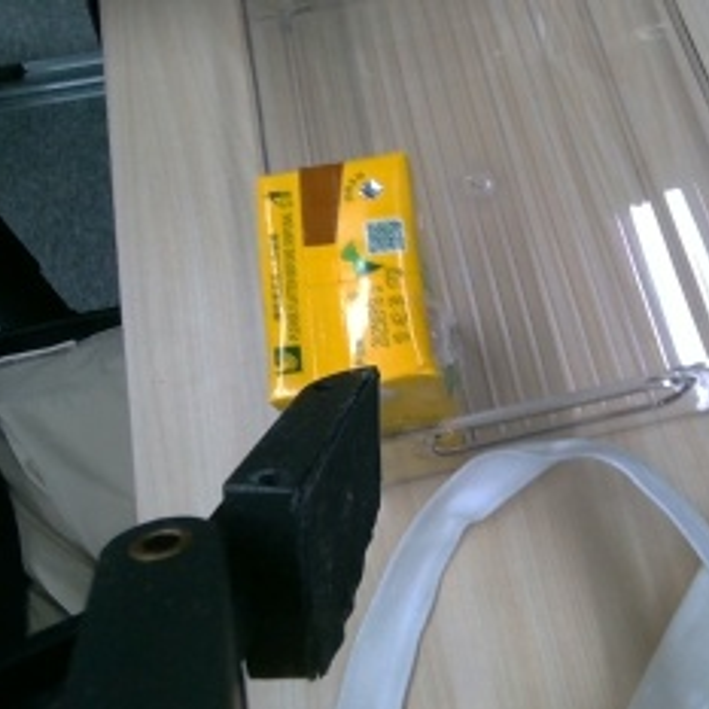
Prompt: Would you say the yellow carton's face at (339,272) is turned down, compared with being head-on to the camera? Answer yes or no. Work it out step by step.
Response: Normal (right, down, forward): [-0.22, -0.35, -0.91]
Result: no

